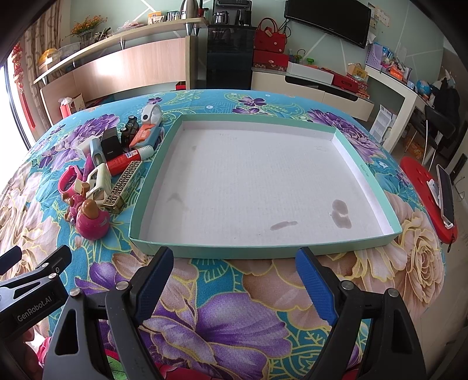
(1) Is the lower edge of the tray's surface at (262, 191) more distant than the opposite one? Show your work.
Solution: Normal (right, down, forward): x=0.05, y=-0.67, z=-0.74
Result: No
